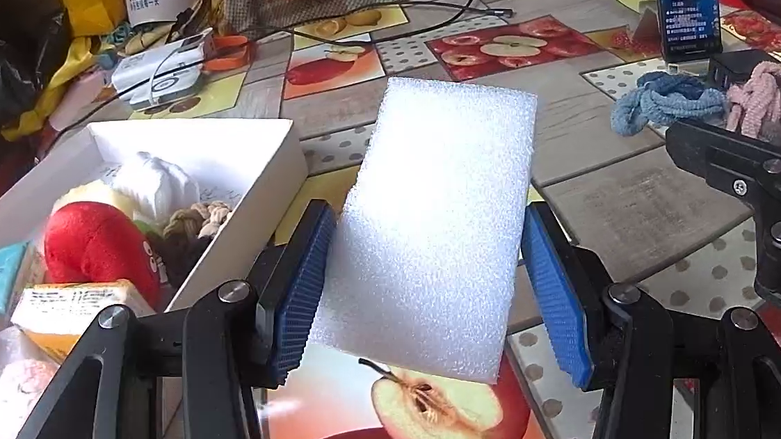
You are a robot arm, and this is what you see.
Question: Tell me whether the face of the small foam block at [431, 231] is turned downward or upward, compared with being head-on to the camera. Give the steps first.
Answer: Normal (right, down, forward): x=-0.17, y=-0.39, z=-0.91
Result: upward

